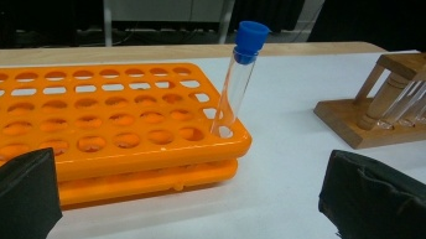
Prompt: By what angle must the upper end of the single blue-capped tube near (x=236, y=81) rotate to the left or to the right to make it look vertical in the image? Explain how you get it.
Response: Ends: upper (x=255, y=21); lower (x=220, y=135)
Result: turn it to the left by 17°

